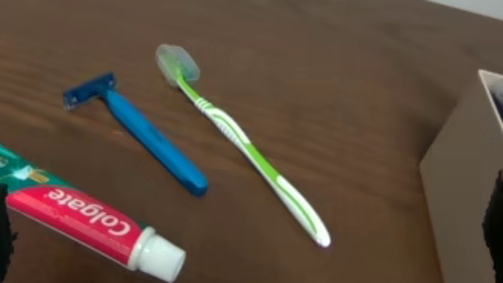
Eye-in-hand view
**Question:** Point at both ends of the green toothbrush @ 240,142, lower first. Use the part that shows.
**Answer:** 331,242 and 156,48

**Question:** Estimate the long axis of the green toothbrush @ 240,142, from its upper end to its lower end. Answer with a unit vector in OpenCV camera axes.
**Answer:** [0.62, 0.65, -0.44]

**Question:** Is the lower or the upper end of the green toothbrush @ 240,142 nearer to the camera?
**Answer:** Lower.

